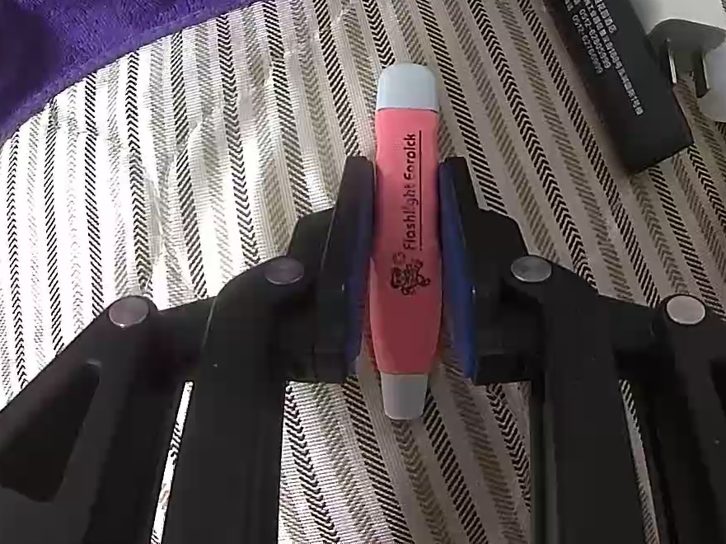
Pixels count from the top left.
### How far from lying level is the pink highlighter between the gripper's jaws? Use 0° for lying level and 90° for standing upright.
5°

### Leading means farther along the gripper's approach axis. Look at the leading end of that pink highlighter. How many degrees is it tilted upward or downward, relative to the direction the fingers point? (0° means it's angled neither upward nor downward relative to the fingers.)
47° up

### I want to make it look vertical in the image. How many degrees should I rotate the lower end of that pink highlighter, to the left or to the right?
0°

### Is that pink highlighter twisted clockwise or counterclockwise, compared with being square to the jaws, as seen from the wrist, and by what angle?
0°

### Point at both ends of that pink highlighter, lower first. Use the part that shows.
<406, 419> and <404, 63>

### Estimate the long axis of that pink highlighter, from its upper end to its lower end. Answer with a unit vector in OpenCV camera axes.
(-0.01, 1.00, -0.03)

